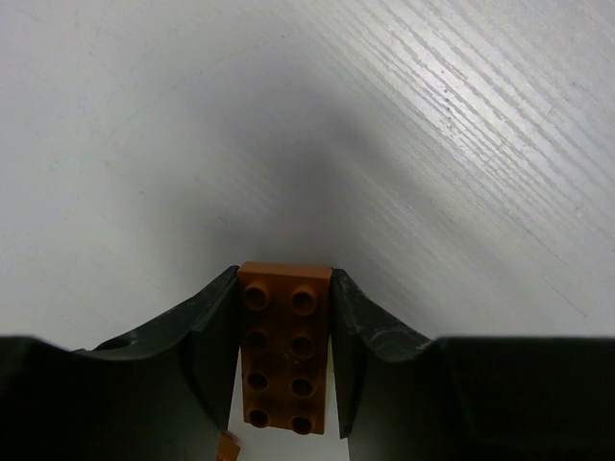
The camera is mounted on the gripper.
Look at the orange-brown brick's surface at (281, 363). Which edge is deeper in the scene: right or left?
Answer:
the left edge
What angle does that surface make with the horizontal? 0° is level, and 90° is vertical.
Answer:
3 degrees
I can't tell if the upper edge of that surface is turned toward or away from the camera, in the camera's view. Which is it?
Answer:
toward the camera
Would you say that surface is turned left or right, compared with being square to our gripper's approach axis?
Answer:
left
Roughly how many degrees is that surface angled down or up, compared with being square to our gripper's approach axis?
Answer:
up by 35 degrees
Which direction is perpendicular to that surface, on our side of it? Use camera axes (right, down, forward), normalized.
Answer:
x=-0.12, y=0.26, z=-0.96
